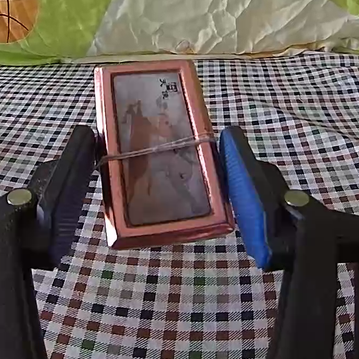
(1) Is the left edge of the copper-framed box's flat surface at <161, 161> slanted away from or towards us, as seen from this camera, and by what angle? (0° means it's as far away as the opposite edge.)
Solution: 3 deg towards
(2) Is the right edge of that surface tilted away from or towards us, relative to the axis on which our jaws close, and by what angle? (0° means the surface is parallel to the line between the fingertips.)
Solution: 1 deg away
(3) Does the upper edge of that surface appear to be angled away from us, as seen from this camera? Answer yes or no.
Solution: yes
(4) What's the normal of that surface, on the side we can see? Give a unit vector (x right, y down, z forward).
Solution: x=0.09, y=-0.26, z=-0.96
